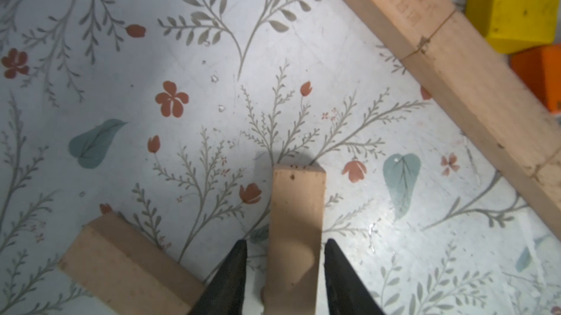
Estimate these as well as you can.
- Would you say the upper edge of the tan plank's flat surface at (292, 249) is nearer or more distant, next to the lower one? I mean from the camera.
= nearer
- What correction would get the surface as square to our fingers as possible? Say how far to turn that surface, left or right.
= turn it right by 1 deg
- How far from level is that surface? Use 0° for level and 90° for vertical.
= 1 deg
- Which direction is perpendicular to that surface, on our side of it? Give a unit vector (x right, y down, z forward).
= [-0.03, 0.15, -0.99]
